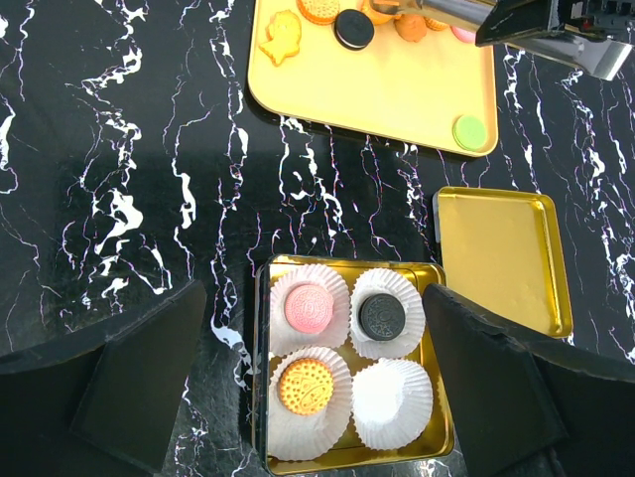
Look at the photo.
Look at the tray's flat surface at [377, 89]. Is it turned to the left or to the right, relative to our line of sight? Right
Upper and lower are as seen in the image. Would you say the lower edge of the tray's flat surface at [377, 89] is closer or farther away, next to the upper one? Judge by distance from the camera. Closer
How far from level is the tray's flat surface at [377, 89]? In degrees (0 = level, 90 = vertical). 0 degrees
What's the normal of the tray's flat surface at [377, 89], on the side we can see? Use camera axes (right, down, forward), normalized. x=0.31, y=-0.19, z=-0.93
